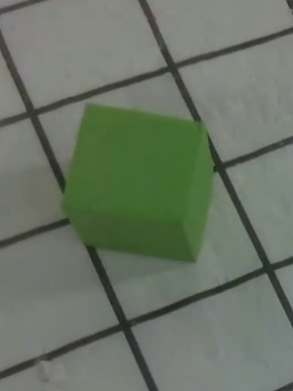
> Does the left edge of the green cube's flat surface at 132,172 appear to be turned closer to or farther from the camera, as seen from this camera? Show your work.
Normal (right, down, forward): x=-0.14, y=-0.39, z=-0.91
Result: farther
